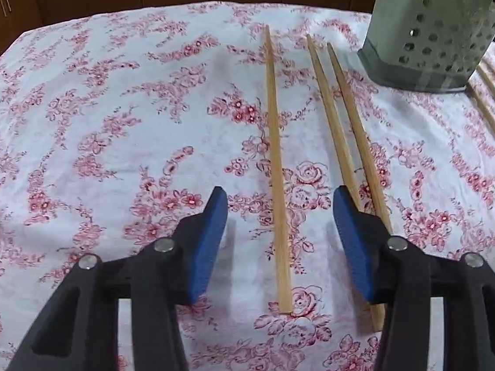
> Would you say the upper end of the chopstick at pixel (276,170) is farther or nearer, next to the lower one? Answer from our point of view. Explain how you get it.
Ends: upper (268,25); lower (286,313)
Axis, lower to upper (right, down, forward): (0.01, -0.87, 0.49)
Result: farther
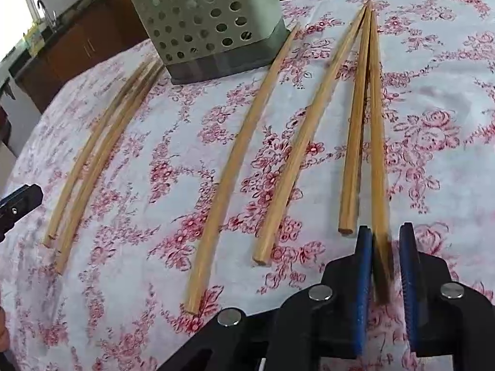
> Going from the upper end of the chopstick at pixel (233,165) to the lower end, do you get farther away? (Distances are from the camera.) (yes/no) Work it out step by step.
Ends: lower (192,313); upper (298,25)
Axis, upper to lower (right, down, forward): (-0.28, 0.84, -0.47)
Result: no
